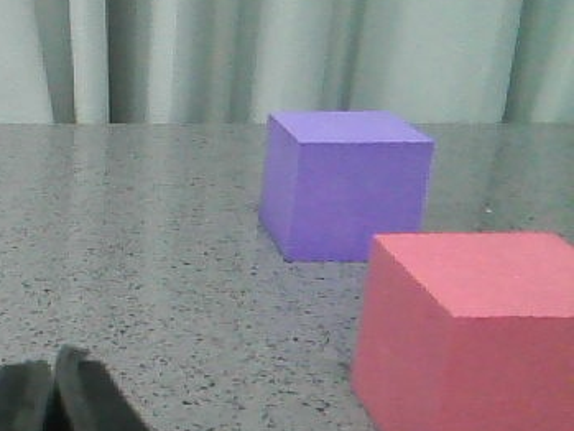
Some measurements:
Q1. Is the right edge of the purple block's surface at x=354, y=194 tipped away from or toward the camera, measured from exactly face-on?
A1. away

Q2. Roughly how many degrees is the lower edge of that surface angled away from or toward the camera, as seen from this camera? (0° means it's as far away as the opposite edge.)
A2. 21° away

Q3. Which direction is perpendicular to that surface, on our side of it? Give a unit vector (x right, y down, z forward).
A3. [0.22, 0.36, -0.90]

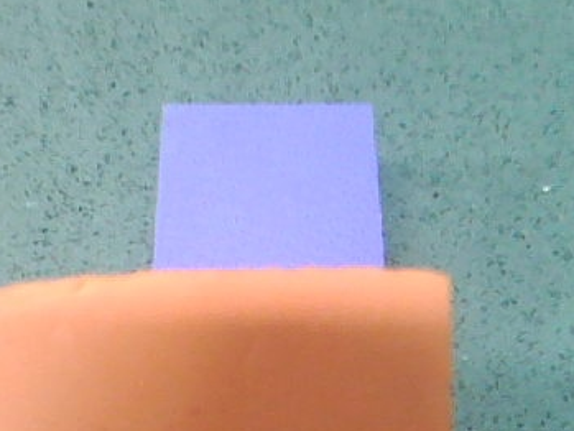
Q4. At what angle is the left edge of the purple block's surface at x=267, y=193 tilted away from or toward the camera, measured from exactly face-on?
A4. 0°

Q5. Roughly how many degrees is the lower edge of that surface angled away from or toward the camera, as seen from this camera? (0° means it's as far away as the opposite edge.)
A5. 34° toward

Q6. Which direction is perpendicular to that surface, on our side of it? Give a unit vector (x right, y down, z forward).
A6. [0.03, -0.53, -0.85]

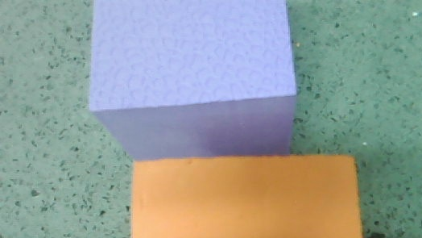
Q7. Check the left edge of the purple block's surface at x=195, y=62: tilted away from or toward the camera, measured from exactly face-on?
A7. away

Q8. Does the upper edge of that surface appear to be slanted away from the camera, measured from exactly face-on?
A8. yep

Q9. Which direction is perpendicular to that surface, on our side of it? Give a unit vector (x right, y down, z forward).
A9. [-0.15, -0.44, -0.89]

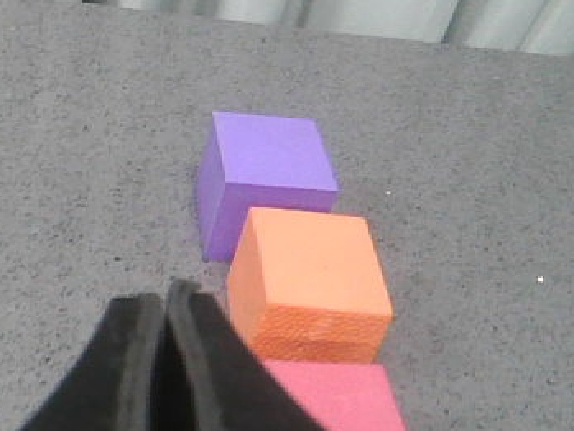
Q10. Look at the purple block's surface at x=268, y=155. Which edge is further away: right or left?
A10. right

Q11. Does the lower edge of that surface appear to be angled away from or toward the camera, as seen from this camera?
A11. toward

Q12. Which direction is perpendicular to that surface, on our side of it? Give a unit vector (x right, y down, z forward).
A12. [0.24, -0.71, -0.66]

